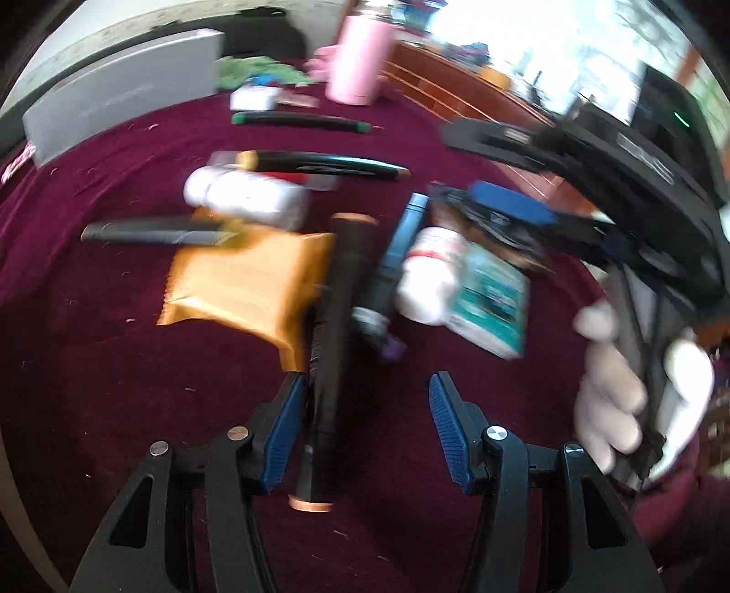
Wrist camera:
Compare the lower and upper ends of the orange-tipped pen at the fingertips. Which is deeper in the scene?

Upper.

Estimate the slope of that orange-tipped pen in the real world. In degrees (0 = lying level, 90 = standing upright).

6°.

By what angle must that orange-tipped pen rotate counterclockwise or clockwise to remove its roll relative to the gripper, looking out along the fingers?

Turn it counterclockwise by 8°.

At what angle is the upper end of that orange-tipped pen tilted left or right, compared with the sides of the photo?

Right by 8°.

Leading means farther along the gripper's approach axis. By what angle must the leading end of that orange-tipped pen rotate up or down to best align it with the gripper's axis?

Turn it down by 49°.

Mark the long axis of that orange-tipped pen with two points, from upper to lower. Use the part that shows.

(355, 213) and (311, 512)

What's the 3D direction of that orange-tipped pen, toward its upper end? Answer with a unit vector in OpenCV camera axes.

[0.11, -0.88, 0.47]

